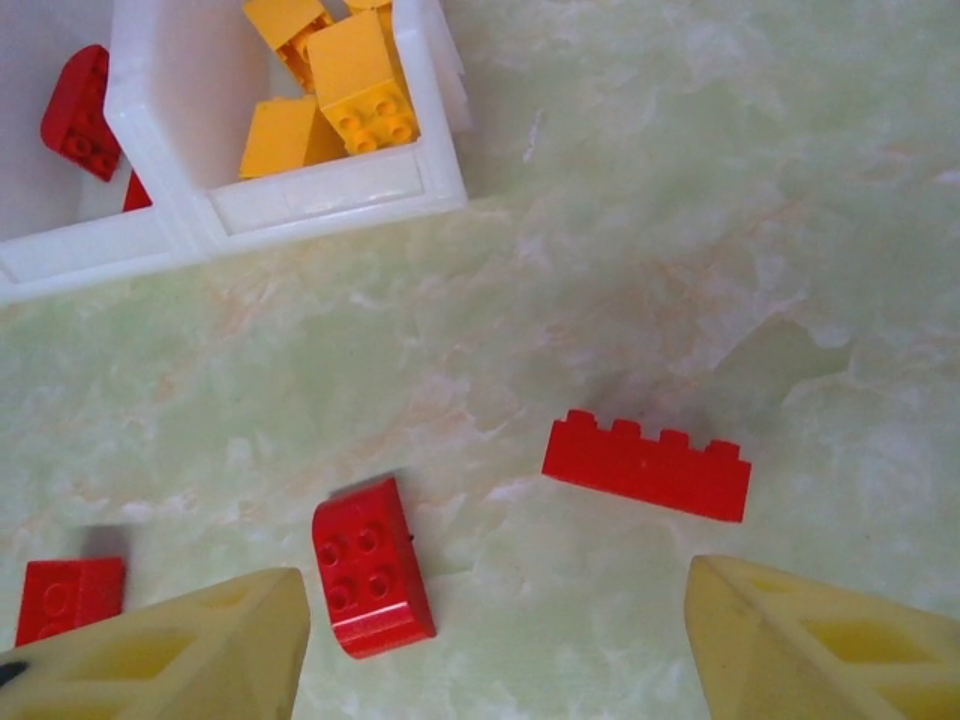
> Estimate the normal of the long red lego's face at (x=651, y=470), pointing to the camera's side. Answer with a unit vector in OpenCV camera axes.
x=-0.26, y=-0.24, z=-0.93
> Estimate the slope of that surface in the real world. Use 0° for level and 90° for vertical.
0°
